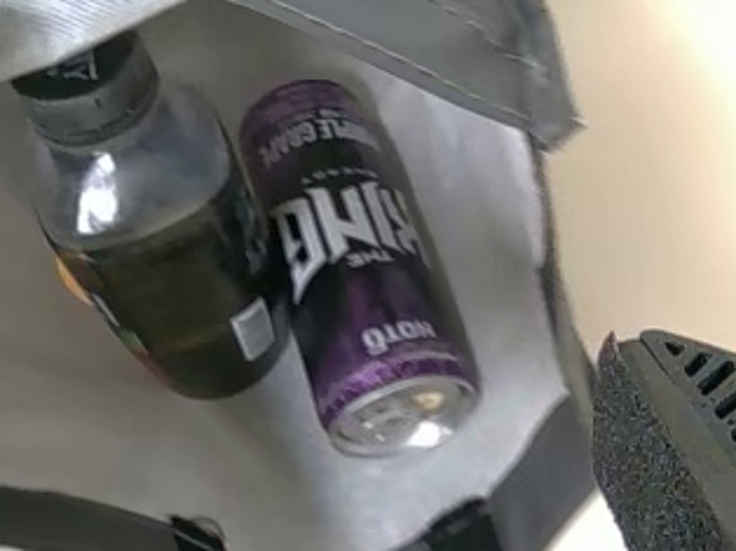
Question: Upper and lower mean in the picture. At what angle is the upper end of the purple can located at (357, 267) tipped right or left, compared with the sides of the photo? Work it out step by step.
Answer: Ends: upper (303, 79); lower (411, 452)
Result: left by 16°

